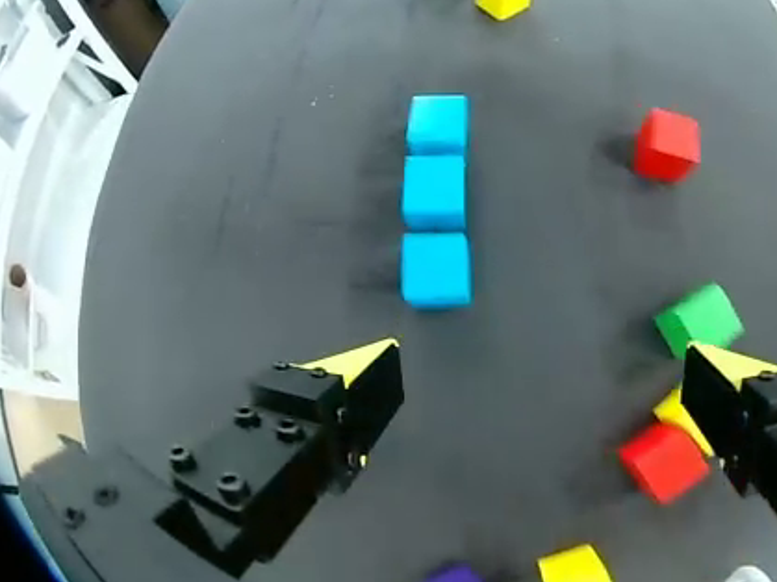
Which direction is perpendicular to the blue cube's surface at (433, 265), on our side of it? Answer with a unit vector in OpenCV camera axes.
[-0.21, -0.18, -0.96]
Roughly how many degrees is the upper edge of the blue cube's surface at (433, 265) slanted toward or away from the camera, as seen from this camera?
14° away
